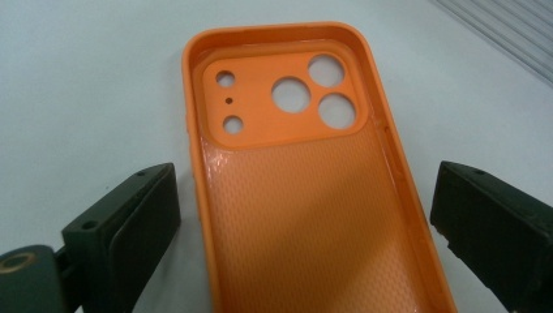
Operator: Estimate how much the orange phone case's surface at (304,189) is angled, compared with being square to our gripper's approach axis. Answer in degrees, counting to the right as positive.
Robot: 10
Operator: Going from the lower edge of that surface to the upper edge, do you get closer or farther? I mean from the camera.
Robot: farther
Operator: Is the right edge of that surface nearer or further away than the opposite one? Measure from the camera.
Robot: further away
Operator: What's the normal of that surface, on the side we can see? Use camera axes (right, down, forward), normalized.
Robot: x=0.14, y=-0.31, z=-0.94
